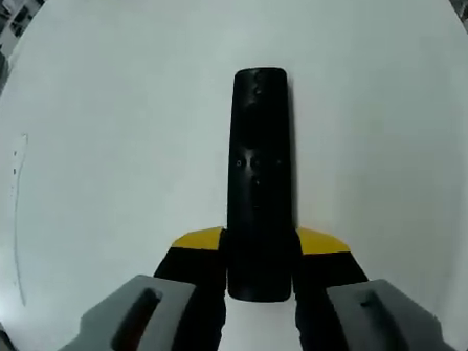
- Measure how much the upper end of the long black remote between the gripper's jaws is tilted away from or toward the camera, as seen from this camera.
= away by 7 deg
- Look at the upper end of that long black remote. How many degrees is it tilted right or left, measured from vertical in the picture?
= right by 1 deg
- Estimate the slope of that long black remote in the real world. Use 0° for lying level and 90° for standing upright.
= 0 deg
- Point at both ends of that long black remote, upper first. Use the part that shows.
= [261, 68] and [259, 301]
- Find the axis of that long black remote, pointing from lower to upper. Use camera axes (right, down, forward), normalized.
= x=0.04, y=-0.99, z=0.13
